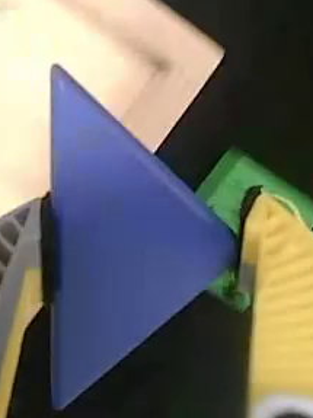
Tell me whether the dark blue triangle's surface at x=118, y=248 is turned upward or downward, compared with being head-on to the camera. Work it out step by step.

Normal (right, down, forward): (0.08, 0.45, -0.89)
Result: Down

